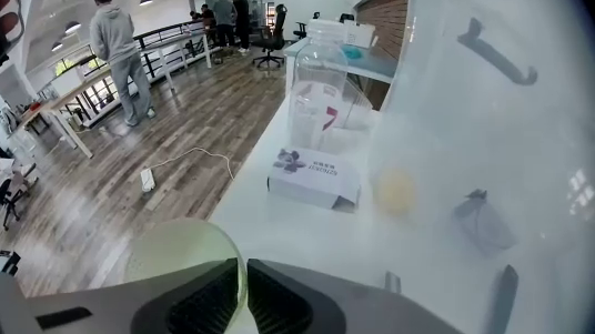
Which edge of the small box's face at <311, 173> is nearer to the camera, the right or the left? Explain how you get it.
Normal (right, down, forward): x=0.19, y=-0.62, z=-0.76
Result: Left
